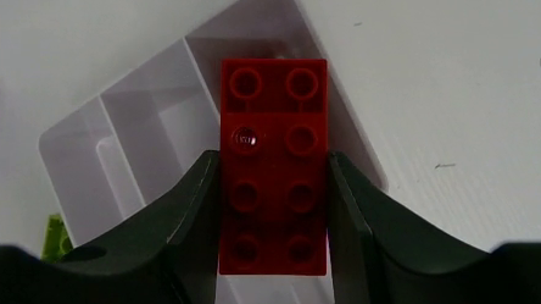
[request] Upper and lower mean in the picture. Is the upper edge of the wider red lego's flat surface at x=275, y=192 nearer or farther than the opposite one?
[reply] Nearer
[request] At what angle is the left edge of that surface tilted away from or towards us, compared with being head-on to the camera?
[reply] 1 deg towards
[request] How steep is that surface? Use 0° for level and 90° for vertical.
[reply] 5 deg
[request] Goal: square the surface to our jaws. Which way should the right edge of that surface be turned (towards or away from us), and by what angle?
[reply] Turn it 1 deg towards us
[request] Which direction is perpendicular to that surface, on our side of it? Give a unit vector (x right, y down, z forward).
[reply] x=0.00, y=0.09, z=-1.00
